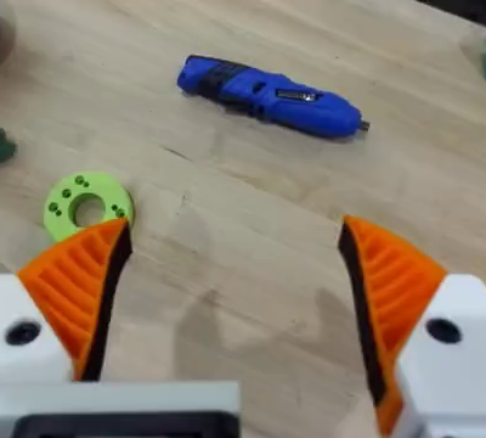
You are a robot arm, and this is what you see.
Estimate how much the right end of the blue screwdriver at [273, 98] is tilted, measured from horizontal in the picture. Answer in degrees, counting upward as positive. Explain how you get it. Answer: Ends: right [368, 129]; left [180, 68]
Result: -18
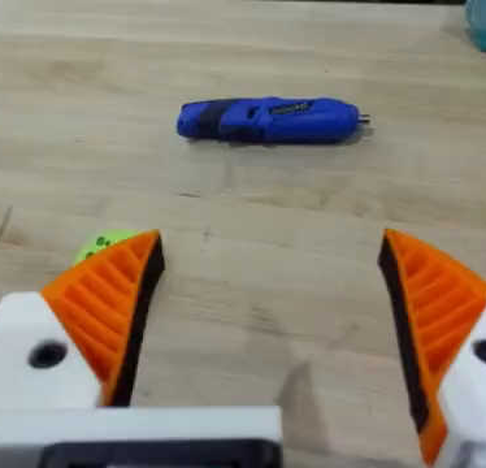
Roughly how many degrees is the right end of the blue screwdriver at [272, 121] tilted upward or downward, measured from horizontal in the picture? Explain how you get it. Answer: Ends: right [368, 122]; left [177, 119]
Result: down by 1 degree
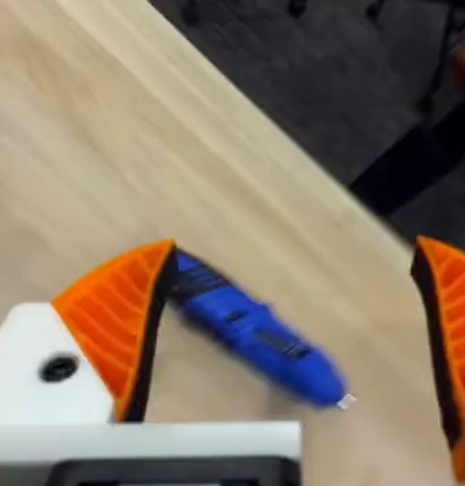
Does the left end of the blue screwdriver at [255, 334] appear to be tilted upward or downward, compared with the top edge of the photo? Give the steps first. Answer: Ends: left [166, 265]; right [348, 406]
Result: up
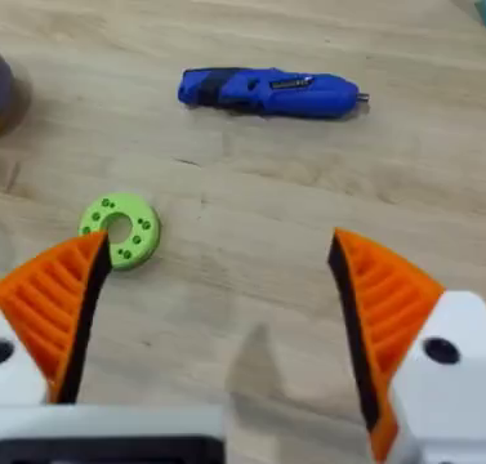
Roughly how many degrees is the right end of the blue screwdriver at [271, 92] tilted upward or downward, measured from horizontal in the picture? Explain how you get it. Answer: Ends: right [368, 102]; left [178, 84]
Result: down by 5 degrees
